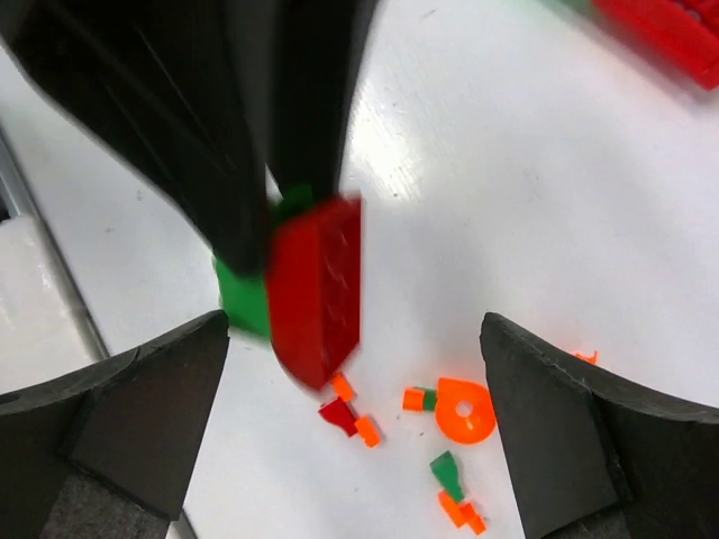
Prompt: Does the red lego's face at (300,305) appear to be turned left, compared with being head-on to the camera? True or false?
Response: true

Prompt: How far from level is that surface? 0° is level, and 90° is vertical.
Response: 34°

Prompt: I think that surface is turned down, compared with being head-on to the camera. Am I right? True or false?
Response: true

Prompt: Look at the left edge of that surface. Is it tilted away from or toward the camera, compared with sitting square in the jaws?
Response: away

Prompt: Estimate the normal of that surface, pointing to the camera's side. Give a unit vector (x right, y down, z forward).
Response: [-0.29, 0.46, -0.84]

